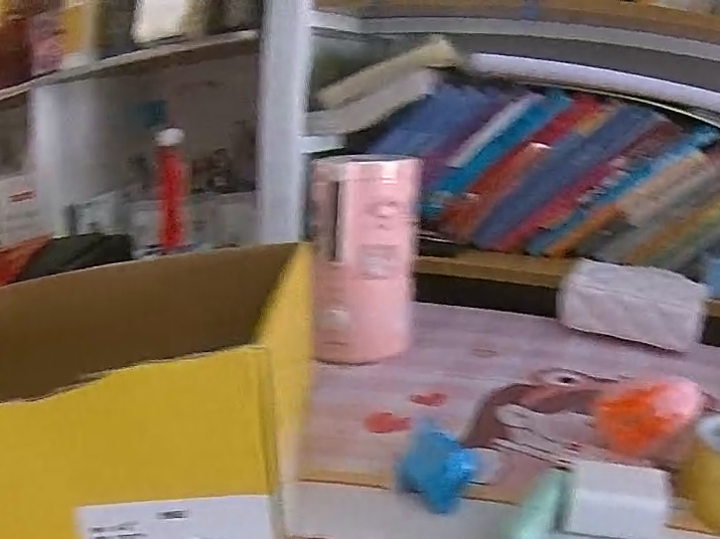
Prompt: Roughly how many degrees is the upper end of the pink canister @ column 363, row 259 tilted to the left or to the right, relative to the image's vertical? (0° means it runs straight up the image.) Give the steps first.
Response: Ends: upper column 364, row 155; lower column 366, row 364
Result: 1 degree left.

